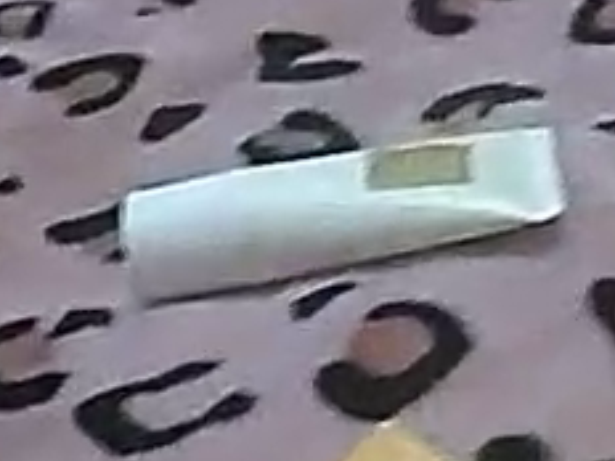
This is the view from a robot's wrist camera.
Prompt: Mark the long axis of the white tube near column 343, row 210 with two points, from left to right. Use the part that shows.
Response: column 123, row 252 and column 562, row 172

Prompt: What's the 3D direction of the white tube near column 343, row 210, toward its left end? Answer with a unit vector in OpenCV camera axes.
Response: x=-0.97, y=0.18, z=0.14

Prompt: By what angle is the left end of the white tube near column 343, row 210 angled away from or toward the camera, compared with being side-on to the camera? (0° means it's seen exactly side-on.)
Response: 7 deg away

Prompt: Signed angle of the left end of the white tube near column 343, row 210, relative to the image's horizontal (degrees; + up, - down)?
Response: -10

